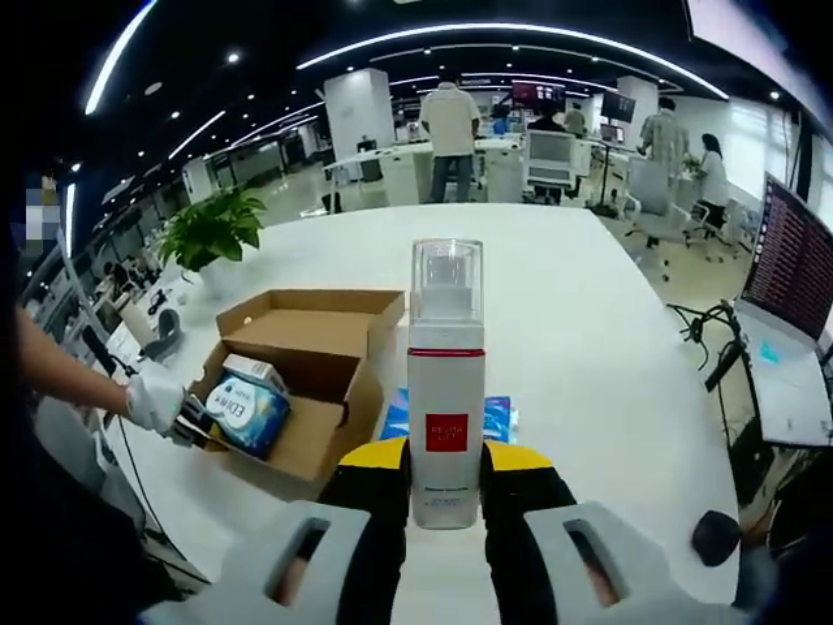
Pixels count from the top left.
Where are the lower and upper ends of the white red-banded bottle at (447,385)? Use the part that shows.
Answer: (443,529) and (449,238)
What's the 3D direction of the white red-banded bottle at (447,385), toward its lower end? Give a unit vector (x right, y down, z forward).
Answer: [-0.02, 1.00, -0.08]
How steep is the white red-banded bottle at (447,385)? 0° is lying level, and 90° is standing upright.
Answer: 45 degrees.
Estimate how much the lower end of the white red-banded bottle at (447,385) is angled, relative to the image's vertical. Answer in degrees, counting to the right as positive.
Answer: -1
